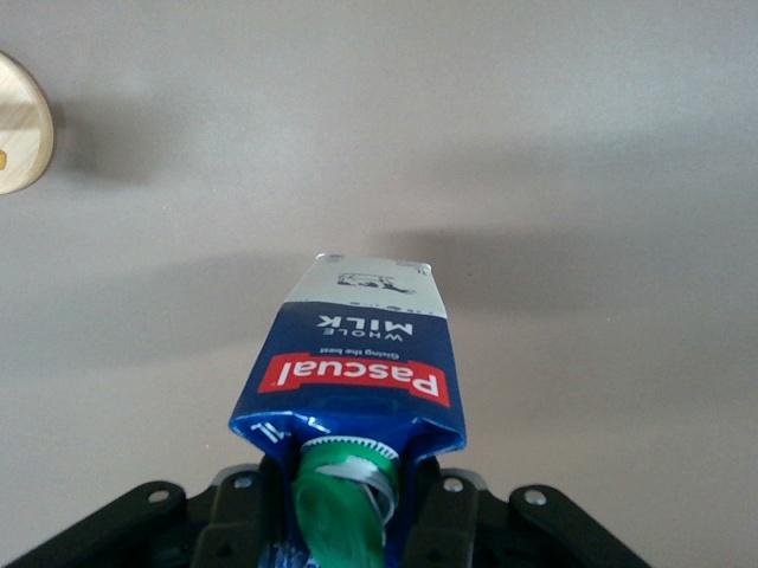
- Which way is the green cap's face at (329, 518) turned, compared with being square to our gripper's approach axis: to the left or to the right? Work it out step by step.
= Normal (right, down, forward): x=-0.40, y=-0.01, z=-0.92
Fingers: x=0.01, y=-0.08, z=1.00
Result: to the left
